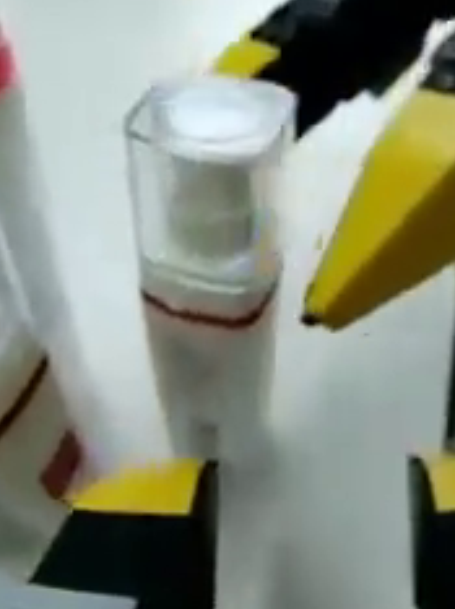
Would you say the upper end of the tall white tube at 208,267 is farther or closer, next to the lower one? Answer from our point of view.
Closer.
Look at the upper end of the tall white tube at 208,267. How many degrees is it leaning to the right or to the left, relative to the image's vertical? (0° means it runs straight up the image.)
0 degrees.
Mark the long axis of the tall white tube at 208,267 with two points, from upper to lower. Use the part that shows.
211,77 and 213,456
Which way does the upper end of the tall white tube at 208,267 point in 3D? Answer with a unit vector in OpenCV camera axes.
(0.02, -0.72, -0.69)
